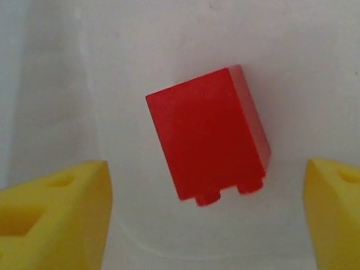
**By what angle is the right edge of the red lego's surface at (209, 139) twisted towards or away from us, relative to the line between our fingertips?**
towards us by 12°

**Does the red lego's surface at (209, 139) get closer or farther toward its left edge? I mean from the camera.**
farther

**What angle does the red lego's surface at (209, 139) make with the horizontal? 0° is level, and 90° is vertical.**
2°

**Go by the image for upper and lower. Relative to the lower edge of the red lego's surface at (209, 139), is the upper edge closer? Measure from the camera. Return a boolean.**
true

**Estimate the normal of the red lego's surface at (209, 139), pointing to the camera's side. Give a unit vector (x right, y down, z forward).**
x=-0.26, y=0.23, z=-0.94

